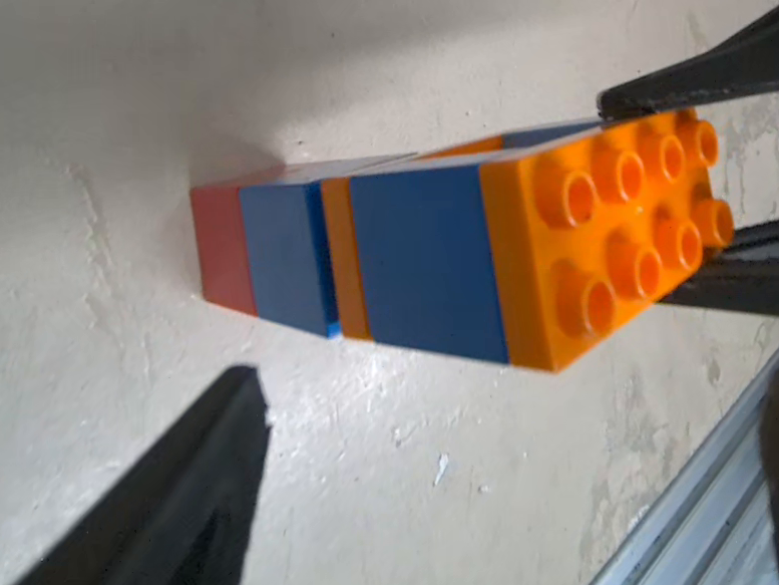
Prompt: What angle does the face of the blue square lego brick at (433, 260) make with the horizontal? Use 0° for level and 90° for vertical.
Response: 85°.

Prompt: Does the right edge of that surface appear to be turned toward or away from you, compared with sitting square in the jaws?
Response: Toward.

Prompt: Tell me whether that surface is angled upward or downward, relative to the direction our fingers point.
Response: Up.

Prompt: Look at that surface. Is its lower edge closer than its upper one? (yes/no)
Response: No.

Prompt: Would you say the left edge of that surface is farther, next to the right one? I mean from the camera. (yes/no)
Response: Yes.

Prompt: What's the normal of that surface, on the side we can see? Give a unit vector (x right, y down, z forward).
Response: (-0.76, 0.29, -0.57)

